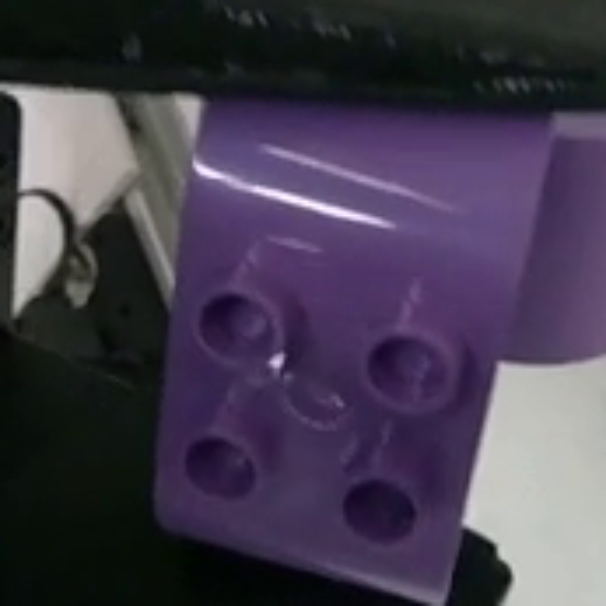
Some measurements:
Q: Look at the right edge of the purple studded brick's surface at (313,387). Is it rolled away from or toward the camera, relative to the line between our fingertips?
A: toward the camera
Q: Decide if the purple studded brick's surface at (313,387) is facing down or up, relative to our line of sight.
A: down
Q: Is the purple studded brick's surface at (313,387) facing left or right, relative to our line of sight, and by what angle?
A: 15° left
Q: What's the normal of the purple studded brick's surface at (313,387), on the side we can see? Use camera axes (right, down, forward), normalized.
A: (-0.22, 0.48, -0.85)
